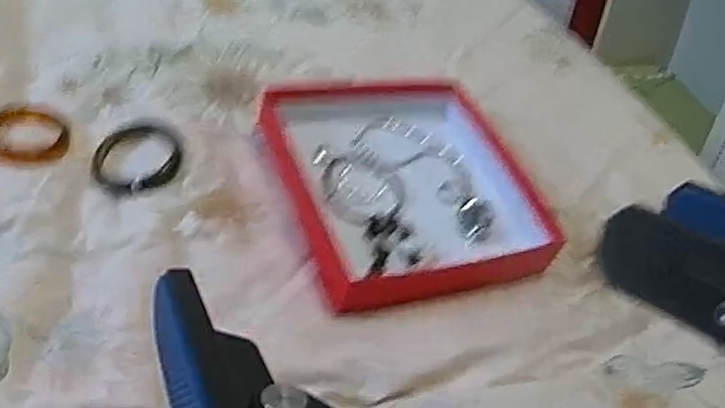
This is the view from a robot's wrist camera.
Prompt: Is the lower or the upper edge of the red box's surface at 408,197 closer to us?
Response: lower

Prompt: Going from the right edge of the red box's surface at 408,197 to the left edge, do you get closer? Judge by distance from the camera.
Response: yes

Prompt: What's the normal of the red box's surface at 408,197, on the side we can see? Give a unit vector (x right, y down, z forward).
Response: x=0.28, y=-0.70, z=-0.65

